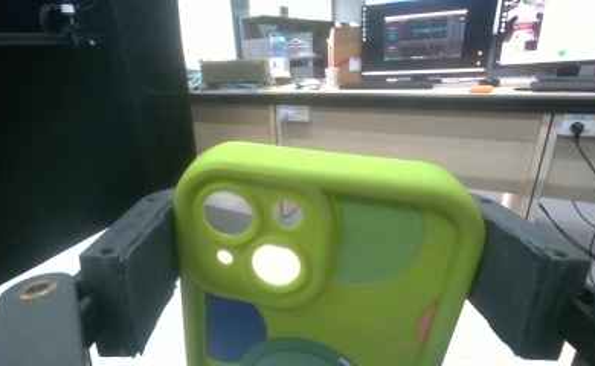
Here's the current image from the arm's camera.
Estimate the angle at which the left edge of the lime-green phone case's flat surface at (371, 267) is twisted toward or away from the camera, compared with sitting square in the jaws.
7° away.
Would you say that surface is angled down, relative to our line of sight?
Yes.
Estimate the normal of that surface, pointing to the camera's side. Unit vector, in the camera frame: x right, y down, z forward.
(-0.07, 0.27, -0.96)
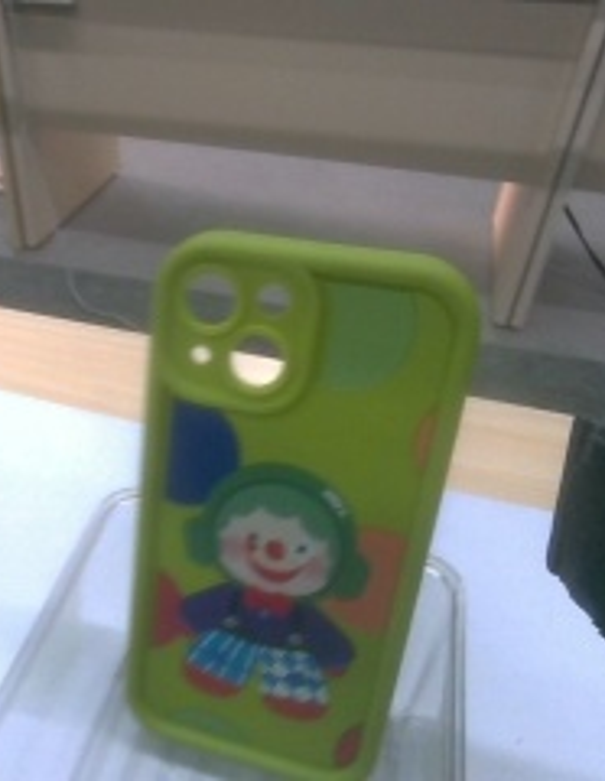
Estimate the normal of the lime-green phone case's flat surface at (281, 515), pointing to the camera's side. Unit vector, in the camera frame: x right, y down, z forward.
(-0.11, 0.30, -0.95)
